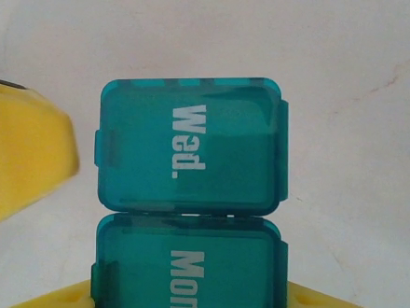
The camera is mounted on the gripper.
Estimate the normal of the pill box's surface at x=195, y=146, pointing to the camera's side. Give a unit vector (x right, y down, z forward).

[-0.10, -0.08, -0.99]

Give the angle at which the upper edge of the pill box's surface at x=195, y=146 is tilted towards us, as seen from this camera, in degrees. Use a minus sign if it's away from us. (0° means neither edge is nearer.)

-6

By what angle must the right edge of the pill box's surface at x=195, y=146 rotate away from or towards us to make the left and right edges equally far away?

turn it away from us by 8 degrees

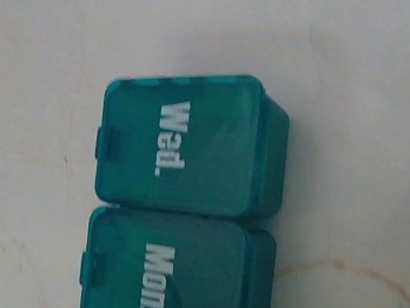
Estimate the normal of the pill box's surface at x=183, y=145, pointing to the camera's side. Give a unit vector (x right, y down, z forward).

[-0.43, -0.13, -0.89]

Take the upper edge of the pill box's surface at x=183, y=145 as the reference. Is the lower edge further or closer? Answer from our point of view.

closer

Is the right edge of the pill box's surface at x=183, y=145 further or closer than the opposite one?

closer

